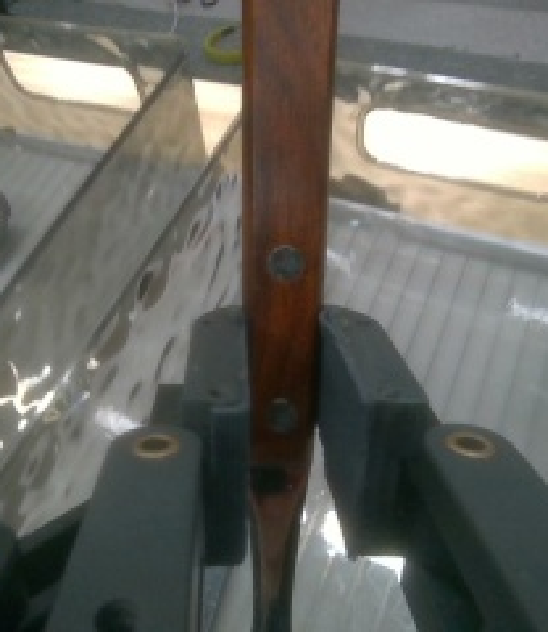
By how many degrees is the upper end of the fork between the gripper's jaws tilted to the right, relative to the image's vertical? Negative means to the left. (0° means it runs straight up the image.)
2
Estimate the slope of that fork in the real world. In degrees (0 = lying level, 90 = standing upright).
45°
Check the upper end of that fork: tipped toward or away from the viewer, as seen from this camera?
toward the viewer
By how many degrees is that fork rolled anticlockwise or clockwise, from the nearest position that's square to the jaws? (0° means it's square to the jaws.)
0°
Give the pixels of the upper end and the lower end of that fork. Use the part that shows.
293,0 and 275,602
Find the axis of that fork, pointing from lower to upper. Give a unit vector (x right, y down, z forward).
[0.02, -0.97, -0.23]
